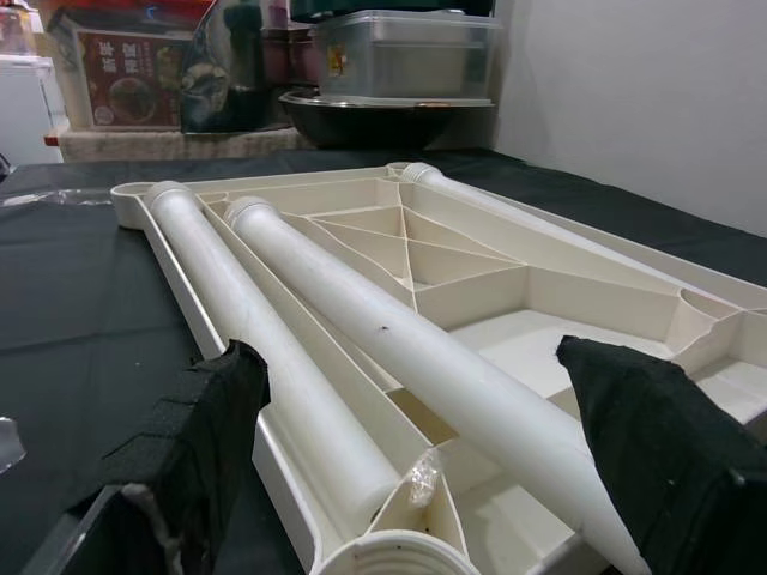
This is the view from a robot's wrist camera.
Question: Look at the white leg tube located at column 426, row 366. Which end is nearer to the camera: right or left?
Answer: right

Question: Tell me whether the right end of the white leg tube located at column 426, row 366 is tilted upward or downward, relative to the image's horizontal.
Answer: down

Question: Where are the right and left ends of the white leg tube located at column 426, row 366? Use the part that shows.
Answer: column 657, row 559 and column 232, row 204

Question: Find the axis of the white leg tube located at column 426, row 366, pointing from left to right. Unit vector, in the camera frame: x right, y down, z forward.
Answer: [0.54, 0.38, -0.75]

